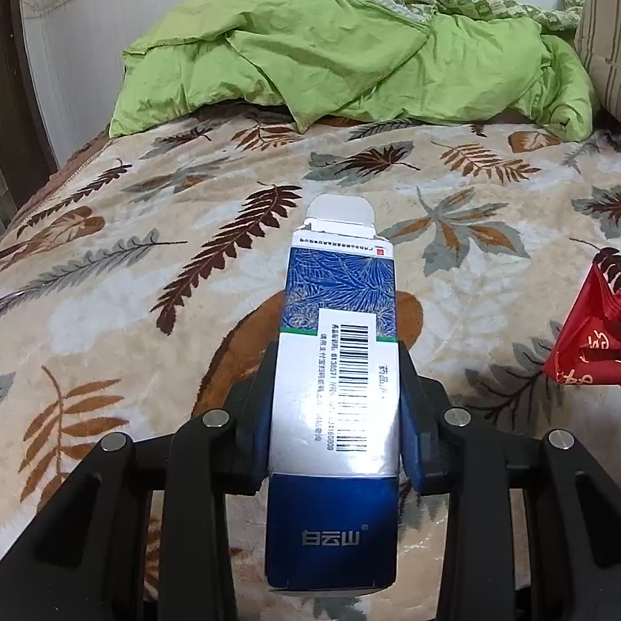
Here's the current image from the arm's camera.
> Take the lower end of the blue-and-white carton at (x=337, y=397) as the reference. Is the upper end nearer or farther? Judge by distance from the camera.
Farther
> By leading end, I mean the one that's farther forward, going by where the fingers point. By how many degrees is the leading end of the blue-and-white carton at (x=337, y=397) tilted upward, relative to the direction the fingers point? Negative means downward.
44
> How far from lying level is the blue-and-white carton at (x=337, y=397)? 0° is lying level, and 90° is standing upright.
20°
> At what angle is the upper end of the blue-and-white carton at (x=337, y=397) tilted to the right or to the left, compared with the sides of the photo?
1° to the right
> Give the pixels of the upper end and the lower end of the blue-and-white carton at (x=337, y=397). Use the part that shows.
(x=342, y=195) and (x=332, y=595)
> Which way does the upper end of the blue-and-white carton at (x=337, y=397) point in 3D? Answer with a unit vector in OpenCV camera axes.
[0.06, -0.92, 0.38]
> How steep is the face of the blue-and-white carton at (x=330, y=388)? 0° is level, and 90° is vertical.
23°
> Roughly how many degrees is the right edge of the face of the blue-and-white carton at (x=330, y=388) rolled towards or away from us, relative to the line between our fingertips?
8° away from us
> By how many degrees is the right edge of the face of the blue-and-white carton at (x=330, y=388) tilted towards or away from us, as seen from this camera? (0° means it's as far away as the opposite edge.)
8° away from us
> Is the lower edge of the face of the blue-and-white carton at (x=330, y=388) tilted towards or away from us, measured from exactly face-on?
Towards us
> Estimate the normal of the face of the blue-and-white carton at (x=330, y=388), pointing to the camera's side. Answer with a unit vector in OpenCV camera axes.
[0.09, -0.38, -0.92]
